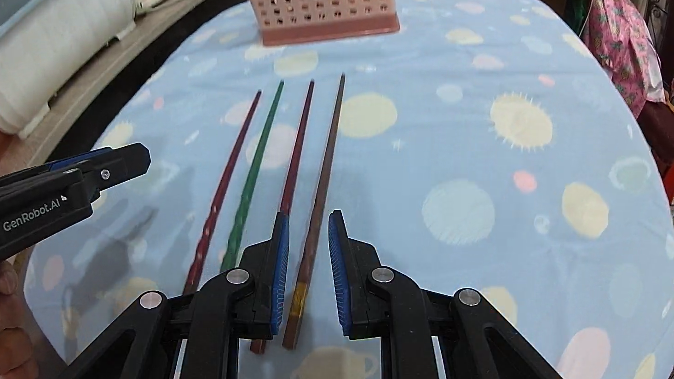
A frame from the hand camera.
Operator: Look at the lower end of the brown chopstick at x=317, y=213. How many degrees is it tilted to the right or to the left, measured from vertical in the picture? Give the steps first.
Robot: Ends: lower x=287, y=349; upper x=343, y=74
Result: Left by 11 deg
